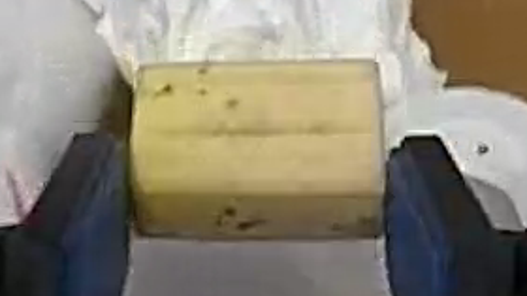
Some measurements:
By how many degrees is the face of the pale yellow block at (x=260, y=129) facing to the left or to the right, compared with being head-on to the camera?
left by 4°
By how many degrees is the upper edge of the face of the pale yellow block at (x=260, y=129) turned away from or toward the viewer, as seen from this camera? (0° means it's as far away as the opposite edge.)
away by 40°
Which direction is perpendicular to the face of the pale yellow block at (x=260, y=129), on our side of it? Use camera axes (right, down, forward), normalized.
[-0.05, -0.63, -0.77]
